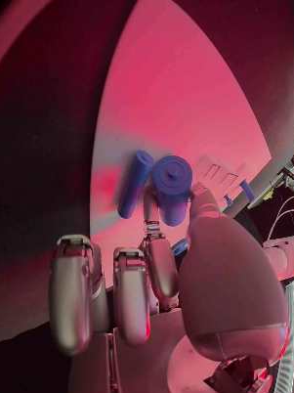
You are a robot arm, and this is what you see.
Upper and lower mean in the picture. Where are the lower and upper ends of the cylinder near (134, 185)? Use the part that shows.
(122, 217) and (148, 153)
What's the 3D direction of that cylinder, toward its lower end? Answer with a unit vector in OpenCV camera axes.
x=-0.41, y=0.66, z=0.62
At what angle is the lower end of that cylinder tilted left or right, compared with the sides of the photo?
22° left.
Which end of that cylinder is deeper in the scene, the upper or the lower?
Lower.
